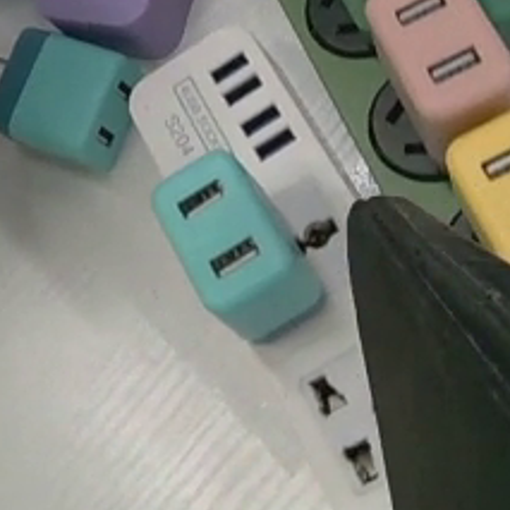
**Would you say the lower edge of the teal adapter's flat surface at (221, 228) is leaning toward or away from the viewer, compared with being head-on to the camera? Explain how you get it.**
Normal (right, down, forward): x=-0.22, y=-0.24, z=-0.95
Result: toward the viewer

